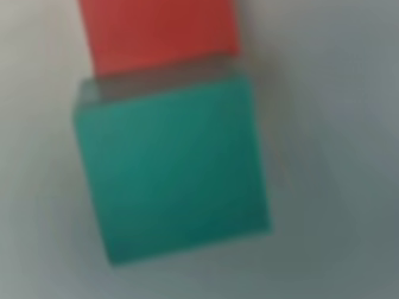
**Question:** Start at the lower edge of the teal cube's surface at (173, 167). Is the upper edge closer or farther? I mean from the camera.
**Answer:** Closer.

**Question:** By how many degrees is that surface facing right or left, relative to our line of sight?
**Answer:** Right by 5 degrees.

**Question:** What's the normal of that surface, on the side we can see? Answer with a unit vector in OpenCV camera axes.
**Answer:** x=0.11, y=0.29, z=-0.95

